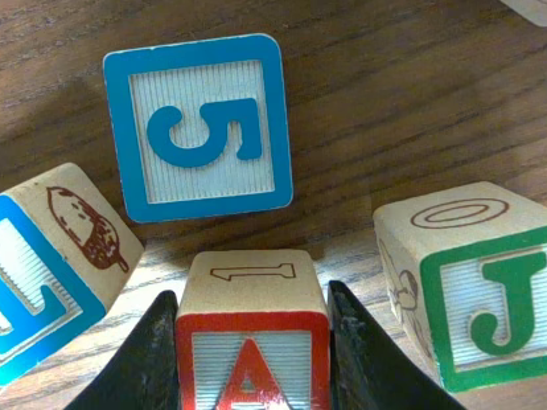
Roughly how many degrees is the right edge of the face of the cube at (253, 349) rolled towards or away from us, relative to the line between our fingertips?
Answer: 1° towards.
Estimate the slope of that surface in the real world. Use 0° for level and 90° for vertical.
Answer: 6°.
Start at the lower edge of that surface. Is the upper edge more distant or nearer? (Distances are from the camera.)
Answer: Nearer.
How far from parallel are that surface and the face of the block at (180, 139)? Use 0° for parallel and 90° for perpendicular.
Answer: 6°.
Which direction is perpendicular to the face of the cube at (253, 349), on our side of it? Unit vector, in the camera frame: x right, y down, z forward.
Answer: [0.04, 0.18, -0.98]
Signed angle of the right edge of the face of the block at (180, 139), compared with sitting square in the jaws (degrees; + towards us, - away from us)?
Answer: 1
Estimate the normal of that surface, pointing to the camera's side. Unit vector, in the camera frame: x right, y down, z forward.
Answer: [0.05, 0.28, -0.96]
